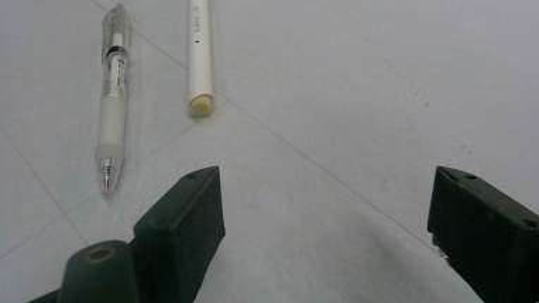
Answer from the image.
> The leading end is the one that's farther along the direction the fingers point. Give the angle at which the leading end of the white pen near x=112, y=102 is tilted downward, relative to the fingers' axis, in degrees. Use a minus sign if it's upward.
-40
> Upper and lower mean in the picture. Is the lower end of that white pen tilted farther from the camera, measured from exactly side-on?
No
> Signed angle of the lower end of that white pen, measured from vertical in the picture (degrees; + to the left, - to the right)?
2
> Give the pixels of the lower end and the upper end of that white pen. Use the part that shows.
x=109, y=193 and x=116, y=3
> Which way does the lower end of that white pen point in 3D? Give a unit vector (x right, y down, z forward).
[0.24, 0.78, -0.58]
